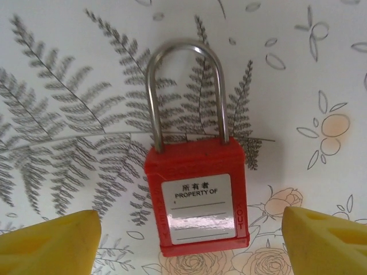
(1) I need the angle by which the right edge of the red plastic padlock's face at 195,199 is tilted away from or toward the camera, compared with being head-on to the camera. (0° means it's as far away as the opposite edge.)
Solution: Away from the camera by 5°.
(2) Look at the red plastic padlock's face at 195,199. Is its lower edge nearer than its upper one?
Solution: No.
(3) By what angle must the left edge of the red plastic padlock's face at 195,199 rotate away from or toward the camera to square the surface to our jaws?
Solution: Turn it away from the camera by 2°.
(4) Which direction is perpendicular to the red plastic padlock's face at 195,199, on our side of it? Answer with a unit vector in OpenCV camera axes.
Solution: (0.02, 0.28, -0.96)
